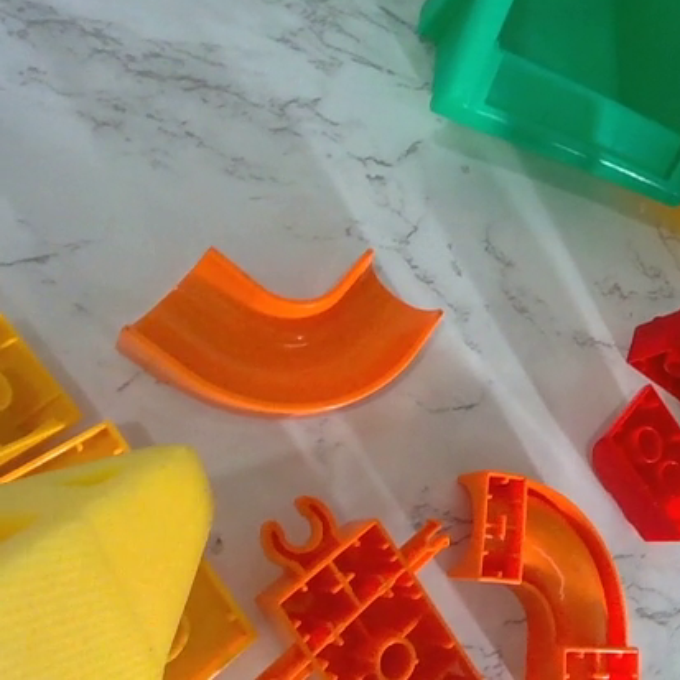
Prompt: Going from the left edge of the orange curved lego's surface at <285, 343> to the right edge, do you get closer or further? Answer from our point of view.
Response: further

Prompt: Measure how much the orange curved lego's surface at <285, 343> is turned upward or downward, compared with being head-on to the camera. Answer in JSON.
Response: {"direction": "up", "degrees": 24}

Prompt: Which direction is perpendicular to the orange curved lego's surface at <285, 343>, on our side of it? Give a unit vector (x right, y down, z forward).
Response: (0.34, -0.40, -0.85)

